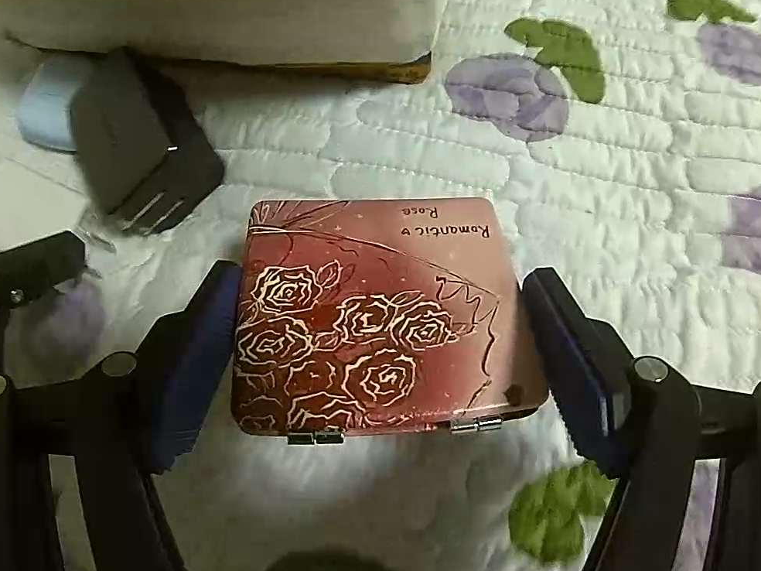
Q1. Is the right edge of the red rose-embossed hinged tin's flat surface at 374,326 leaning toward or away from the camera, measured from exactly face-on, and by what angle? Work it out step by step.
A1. Normal (right, down, forward): (0.02, -0.48, -0.88)
Result: Away from the camera by 1 deg.

